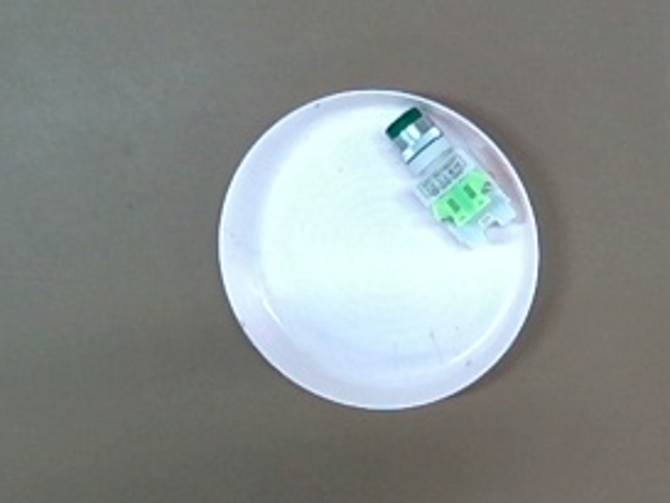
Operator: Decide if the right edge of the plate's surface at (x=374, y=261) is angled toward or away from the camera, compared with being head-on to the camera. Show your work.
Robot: Normal (right, down, forward): x=-0.29, y=0.16, z=-0.94
Result: Toward.
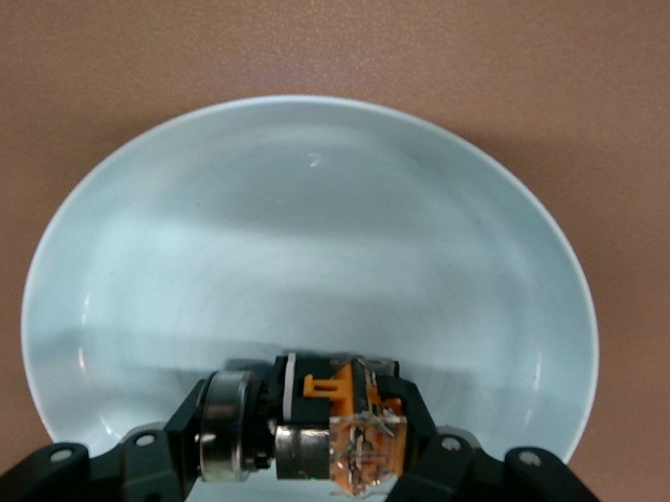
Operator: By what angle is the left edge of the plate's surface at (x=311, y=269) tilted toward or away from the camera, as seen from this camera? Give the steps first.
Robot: Normal (right, down, forward): x=-0.05, y=0.34, z=-0.94
Result: Away by 6°.
